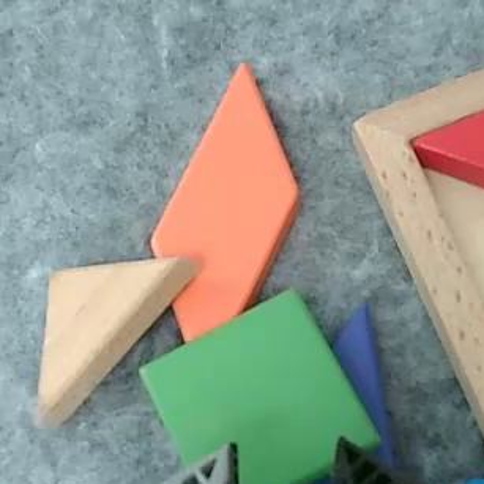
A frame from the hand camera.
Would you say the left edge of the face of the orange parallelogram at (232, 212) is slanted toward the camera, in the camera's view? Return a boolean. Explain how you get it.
Normal (right, down, forward): (-0.19, -0.40, -0.90)
Result: False
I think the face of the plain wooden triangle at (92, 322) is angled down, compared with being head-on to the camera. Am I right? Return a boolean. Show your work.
Normal (right, down, forward): (-0.40, -0.42, -0.82)
Result: False
